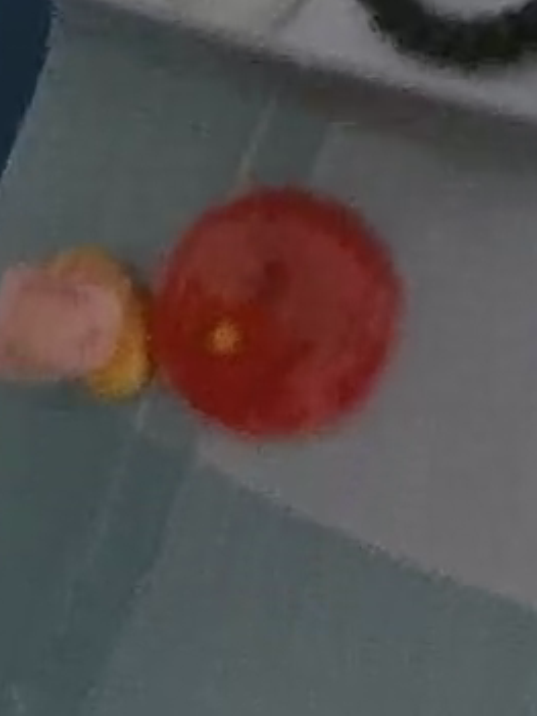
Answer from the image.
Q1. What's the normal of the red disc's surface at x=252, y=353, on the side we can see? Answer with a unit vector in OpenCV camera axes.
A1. x=-0.41, y=-0.09, z=-0.91

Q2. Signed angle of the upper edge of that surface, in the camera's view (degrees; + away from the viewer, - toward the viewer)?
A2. 6

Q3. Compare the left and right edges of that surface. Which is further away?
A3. the left edge

